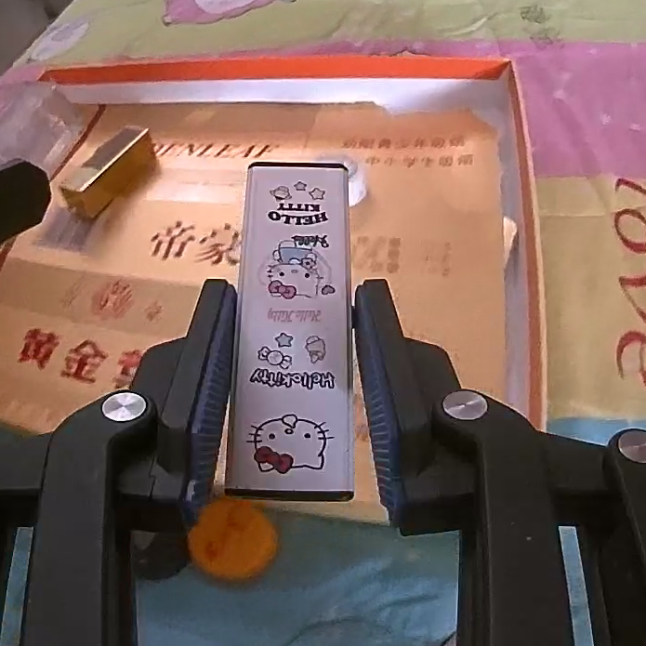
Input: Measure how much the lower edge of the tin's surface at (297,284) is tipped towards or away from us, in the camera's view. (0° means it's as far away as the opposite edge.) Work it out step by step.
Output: Normal (right, down, forward): (0.04, -0.34, -0.94)
Result: Towards by 24 deg
